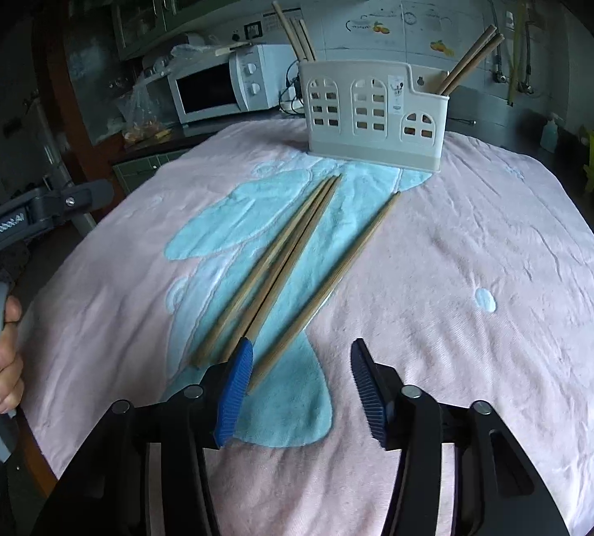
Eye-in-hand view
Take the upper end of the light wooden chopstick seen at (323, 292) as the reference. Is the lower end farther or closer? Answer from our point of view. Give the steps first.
Ends: lower (245, 389); upper (397, 191)
Axis, upper to lower (right, down, forward): x=-0.58, y=0.64, z=-0.50
Result: closer
